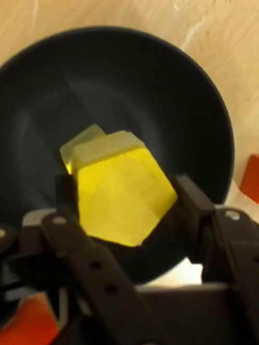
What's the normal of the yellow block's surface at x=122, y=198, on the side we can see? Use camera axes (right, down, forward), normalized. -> (0.15, 0.15, -0.98)
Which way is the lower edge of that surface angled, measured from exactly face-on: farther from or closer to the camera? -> Farther.
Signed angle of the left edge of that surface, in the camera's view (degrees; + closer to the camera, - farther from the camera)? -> 8
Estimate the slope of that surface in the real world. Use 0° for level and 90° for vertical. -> 9°.
